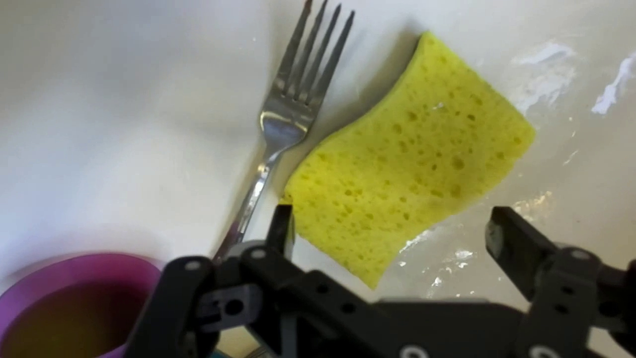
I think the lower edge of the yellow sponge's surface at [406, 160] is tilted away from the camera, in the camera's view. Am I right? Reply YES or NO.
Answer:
YES
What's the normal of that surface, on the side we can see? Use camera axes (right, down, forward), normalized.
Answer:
x=-0.08, y=0.28, z=-0.96
